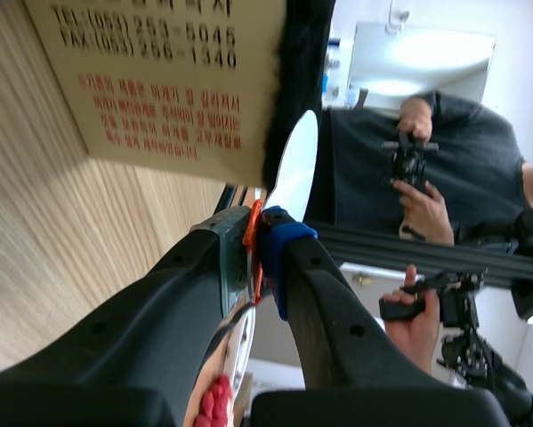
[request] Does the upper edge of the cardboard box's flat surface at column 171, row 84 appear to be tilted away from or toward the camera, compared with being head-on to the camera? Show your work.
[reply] Normal (right, down, forward): [-0.26, 0.69, -0.67]
Result: toward the camera
